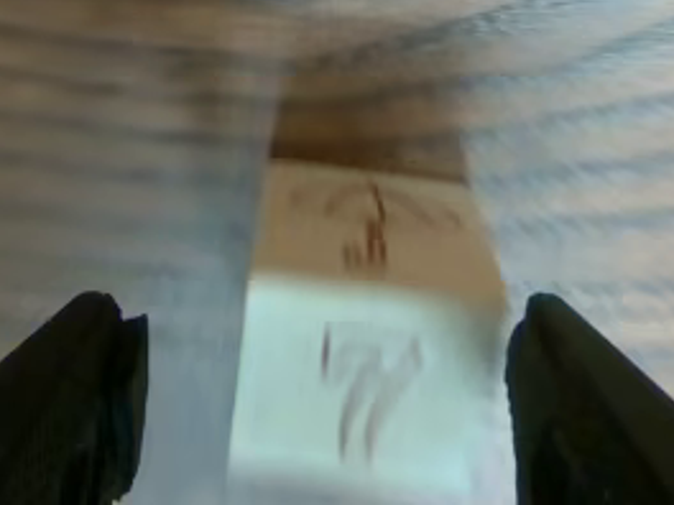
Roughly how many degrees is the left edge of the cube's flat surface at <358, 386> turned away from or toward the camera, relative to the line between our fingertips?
Away by 1 deg
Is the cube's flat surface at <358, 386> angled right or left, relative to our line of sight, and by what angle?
Right by 3 deg
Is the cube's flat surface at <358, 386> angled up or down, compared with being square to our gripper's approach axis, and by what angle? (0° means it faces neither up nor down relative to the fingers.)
Up by 22 deg
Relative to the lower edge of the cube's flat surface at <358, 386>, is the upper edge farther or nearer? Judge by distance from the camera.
Nearer
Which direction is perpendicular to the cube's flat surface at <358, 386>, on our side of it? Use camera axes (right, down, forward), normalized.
x=0.02, y=0.30, z=-0.95
